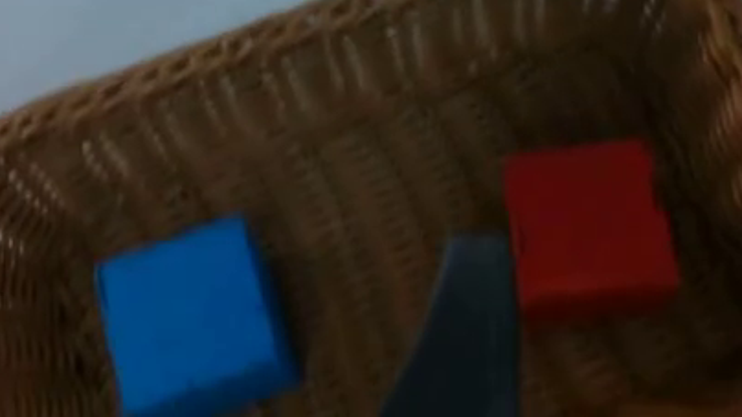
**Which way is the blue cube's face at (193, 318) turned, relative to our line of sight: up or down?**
Up

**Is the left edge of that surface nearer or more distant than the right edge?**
More distant

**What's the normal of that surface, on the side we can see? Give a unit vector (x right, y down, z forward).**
x=-0.08, y=-0.29, z=-0.95

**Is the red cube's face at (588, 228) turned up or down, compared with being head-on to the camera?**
Up

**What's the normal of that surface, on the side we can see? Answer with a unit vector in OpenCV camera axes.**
x=-0.12, y=-0.28, z=-0.95

